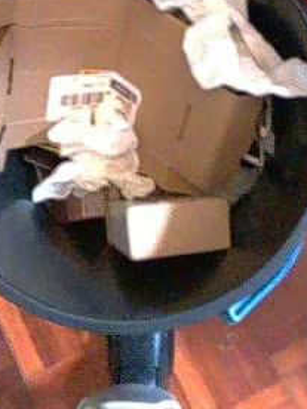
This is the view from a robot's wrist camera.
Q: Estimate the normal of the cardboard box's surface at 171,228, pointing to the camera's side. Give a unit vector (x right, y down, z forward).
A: (0.16, -0.11, -0.98)
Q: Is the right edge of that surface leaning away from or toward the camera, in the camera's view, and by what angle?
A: Away by 11 deg.
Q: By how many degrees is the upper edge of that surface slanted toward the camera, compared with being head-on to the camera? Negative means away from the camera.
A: -4
